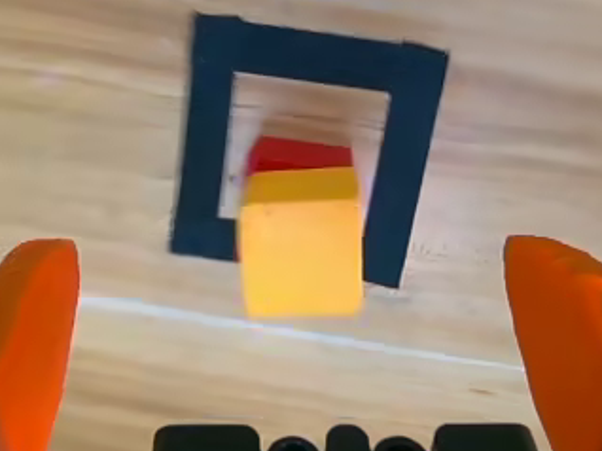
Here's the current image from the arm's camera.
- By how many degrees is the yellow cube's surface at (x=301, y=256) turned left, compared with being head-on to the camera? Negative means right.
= 4
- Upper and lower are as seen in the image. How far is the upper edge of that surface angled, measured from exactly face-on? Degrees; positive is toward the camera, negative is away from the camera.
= 21
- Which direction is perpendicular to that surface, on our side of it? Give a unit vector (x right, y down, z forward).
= [-0.06, 0.32, -0.95]
